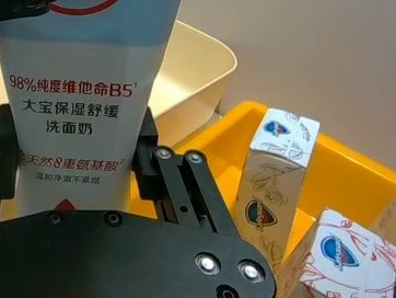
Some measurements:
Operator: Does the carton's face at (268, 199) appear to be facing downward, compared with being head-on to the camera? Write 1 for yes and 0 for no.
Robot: 1
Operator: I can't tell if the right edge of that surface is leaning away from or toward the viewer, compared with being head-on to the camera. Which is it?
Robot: toward
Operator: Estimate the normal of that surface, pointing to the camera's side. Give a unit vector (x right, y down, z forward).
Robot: x=-0.32, y=0.49, z=-0.81
